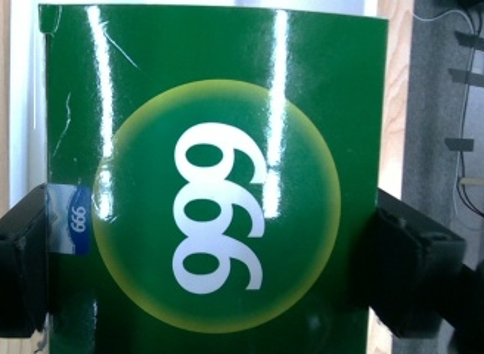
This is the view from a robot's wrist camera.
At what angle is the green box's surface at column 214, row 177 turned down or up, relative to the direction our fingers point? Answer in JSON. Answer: {"direction": "up", "degrees": 12}
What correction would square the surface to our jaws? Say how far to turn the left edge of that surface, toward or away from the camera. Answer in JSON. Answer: {"turn": "away", "degrees": 1}
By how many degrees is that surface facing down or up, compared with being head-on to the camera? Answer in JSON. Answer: {"direction": "down", "degrees": 6}
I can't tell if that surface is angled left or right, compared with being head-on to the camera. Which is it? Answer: Right
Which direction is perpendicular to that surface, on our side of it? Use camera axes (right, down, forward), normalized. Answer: (0.23, 0.10, -0.97)
